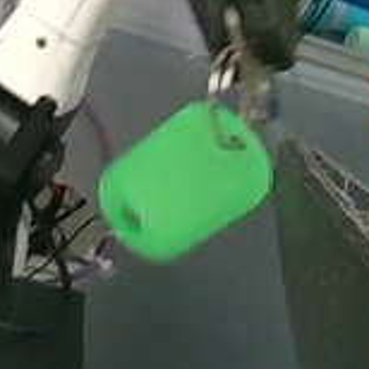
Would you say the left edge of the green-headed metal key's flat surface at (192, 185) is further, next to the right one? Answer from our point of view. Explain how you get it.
Normal (right, down, forward): [-0.21, 0.28, -0.94]
Result: yep
